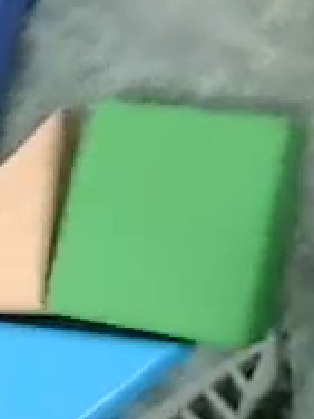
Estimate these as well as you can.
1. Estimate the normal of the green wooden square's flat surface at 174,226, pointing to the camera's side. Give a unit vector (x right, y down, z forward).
x=-0.44, y=-0.21, z=-0.87
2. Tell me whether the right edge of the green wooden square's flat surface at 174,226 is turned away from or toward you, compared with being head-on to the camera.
toward
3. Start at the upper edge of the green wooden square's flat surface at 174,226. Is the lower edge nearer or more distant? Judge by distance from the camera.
nearer
